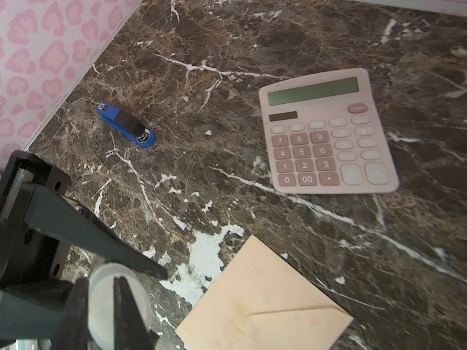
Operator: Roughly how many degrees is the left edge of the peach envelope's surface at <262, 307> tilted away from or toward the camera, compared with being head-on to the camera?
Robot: Away from the camera by 6°
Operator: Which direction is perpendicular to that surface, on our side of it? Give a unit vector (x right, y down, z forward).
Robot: x=-0.15, y=-0.32, z=-0.93
